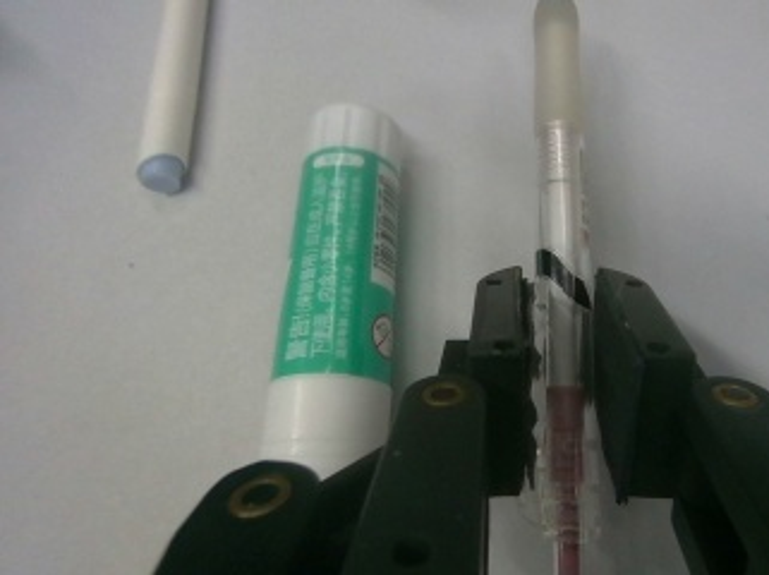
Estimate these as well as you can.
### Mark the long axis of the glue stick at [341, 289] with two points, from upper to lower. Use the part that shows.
[358, 106] and [325, 475]

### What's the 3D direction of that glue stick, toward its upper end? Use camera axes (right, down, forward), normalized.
(0.05, -0.91, 0.40)

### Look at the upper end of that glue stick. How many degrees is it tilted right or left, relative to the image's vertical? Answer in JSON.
{"direction": "right", "degrees": 5}

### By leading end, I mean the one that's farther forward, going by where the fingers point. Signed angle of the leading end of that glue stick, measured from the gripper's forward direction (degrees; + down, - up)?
-48

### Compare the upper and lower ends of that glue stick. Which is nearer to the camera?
the lower end

